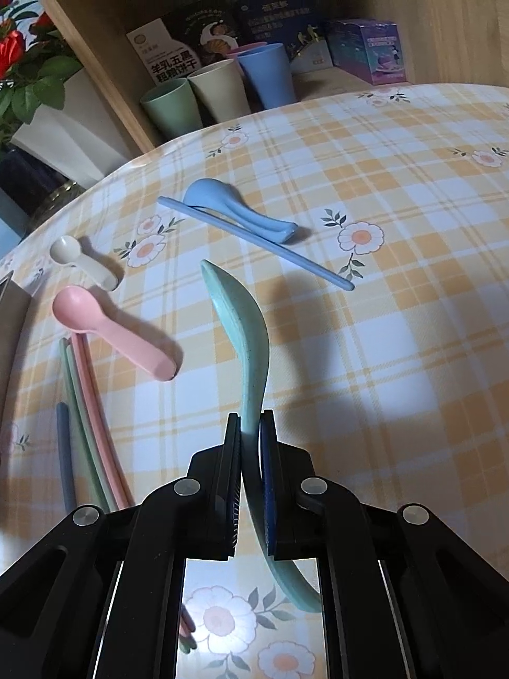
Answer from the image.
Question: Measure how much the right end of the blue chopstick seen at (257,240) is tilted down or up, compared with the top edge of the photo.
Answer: 25 degrees down

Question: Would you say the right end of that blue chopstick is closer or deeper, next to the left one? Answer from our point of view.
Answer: Closer

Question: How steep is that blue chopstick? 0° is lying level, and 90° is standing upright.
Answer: 1 degree

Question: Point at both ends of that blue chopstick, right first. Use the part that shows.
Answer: (353,289) and (157,198)

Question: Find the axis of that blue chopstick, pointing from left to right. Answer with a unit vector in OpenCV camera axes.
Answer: [0.68, 0.51, -0.53]

